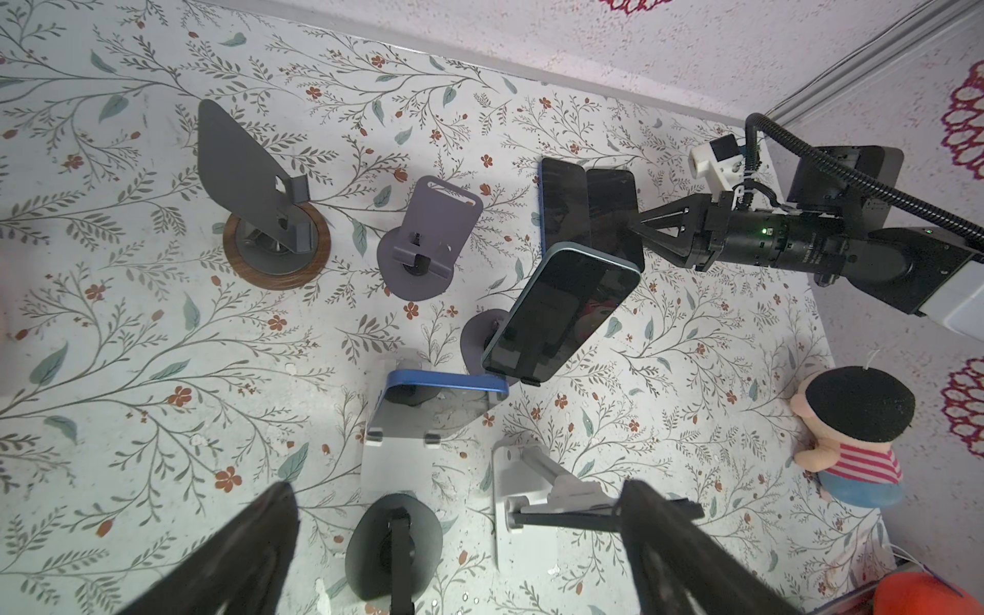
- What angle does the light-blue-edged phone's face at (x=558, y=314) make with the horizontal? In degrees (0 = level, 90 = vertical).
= 64 degrees
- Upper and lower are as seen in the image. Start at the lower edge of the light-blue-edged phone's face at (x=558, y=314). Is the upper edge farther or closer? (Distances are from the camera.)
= Closer
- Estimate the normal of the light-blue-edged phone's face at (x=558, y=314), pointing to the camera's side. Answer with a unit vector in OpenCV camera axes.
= x=0.01, y=0.74, z=-0.68
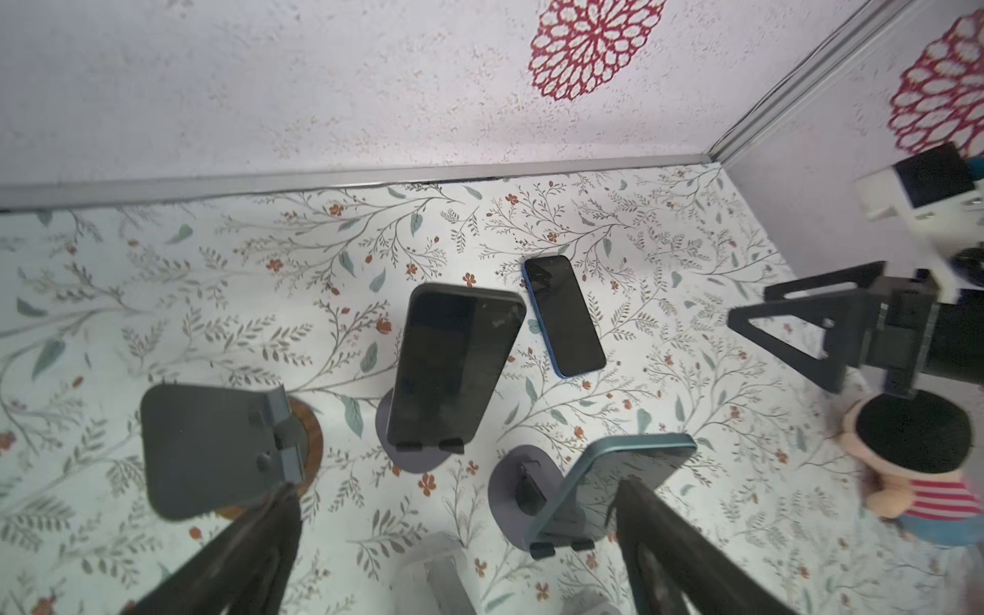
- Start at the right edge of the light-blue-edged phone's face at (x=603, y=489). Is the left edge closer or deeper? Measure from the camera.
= Closer
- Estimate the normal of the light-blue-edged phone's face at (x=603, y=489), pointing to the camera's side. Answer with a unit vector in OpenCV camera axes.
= x=0.20, y=0.65, z=-0.73
